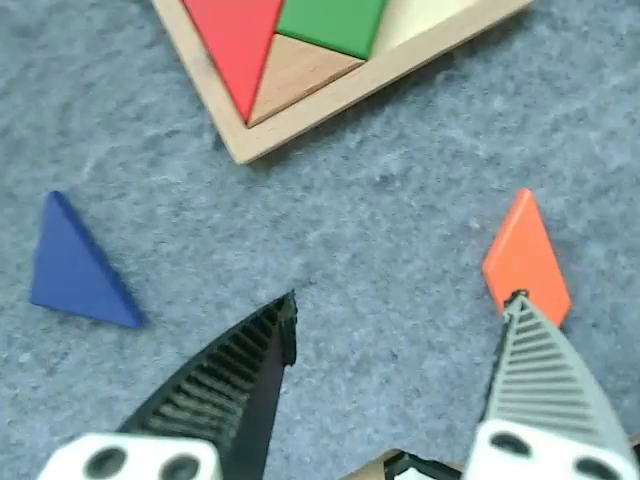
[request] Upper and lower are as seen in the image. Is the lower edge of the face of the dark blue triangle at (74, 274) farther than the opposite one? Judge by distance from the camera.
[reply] yes
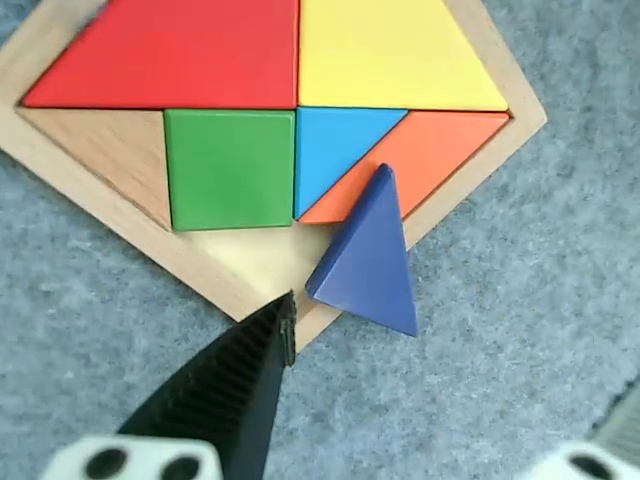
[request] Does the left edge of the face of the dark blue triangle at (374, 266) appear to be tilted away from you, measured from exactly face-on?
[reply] no
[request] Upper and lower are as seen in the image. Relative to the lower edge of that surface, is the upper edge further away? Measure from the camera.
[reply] no
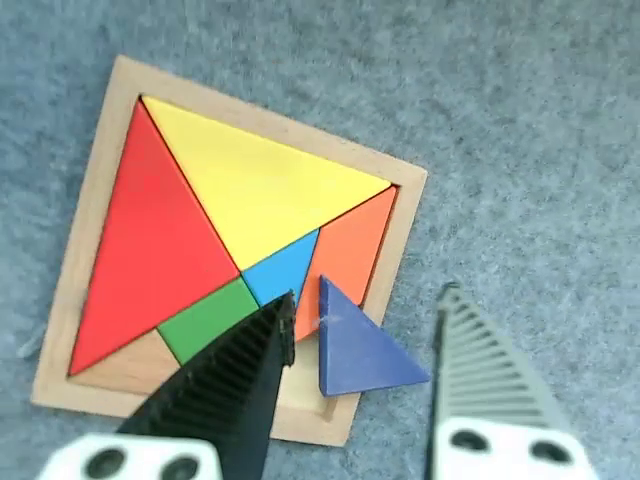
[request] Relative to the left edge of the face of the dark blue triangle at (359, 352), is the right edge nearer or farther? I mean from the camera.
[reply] farther
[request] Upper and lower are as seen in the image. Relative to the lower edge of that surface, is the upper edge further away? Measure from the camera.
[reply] no
